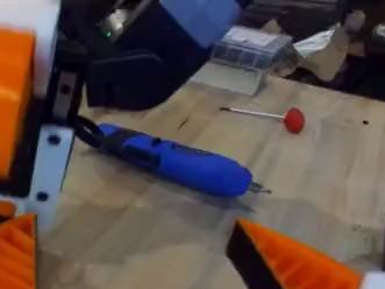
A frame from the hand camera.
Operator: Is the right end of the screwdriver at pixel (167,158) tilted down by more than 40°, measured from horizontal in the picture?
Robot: No.
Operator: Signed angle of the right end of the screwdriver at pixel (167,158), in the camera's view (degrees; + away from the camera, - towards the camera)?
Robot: -16
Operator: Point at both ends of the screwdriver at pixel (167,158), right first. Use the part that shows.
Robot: (269,194) and (75,126)
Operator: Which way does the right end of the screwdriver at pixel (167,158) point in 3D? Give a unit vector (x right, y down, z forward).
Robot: x=0.91, y=0.33, z=-0.23
